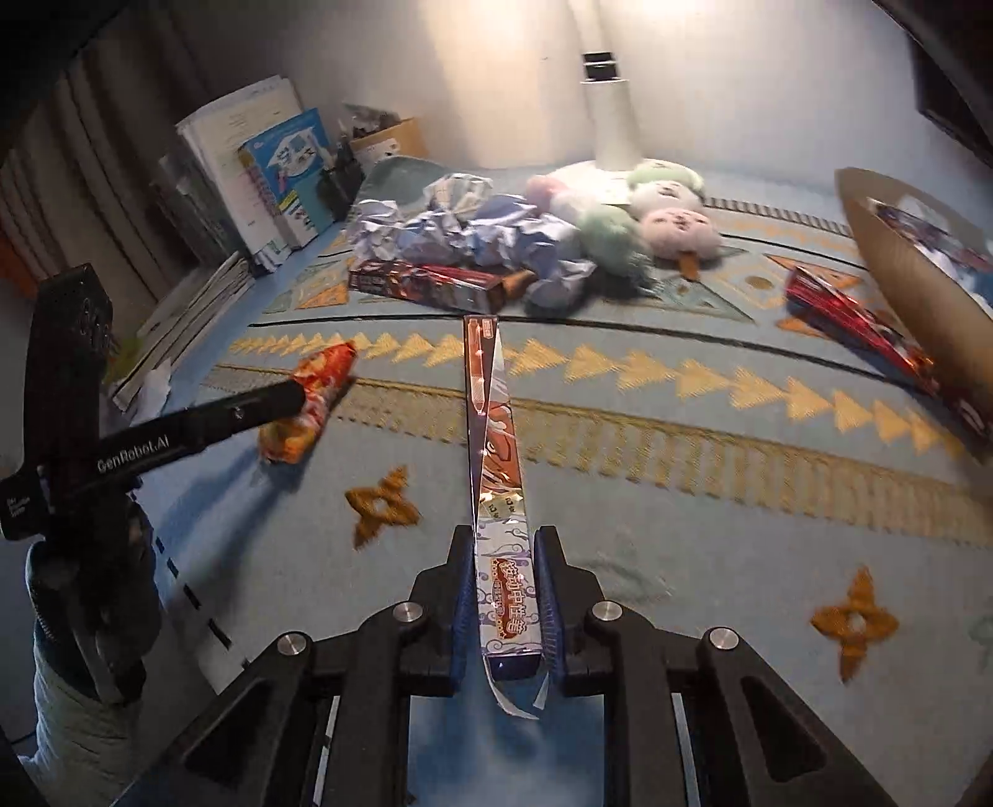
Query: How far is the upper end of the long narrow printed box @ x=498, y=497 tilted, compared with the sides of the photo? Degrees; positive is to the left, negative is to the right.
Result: 5
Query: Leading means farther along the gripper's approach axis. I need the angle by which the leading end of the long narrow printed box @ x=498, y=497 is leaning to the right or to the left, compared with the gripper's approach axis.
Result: 5 degrees left
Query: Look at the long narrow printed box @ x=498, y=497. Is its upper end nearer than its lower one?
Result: no
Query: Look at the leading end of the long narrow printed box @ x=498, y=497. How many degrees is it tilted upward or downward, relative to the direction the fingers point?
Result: 35 degrees up
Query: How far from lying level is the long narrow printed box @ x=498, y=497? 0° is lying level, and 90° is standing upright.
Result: 4 degrees
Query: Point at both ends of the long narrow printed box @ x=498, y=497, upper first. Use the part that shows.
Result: x=483, y=314 and x=514, y=679
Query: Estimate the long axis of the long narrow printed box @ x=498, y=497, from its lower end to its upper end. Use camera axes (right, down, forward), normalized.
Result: (-0.07, -0.69, 0.72)
